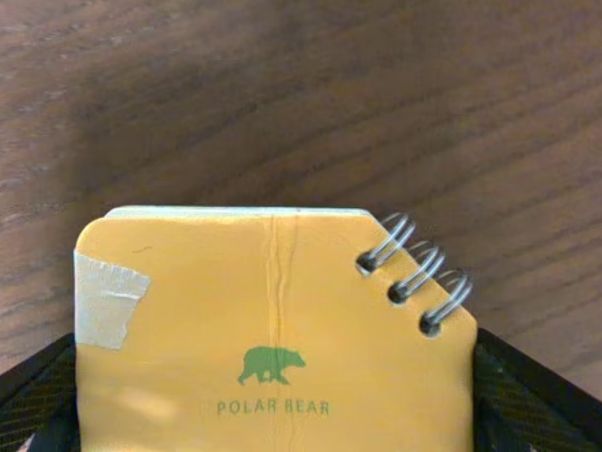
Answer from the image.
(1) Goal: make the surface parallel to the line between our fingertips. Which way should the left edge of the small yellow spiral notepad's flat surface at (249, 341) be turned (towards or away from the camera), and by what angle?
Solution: Turn it away from the camera by 2°.
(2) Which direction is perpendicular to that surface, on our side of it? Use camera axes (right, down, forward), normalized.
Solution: [0.07, -0.02, -1.00]
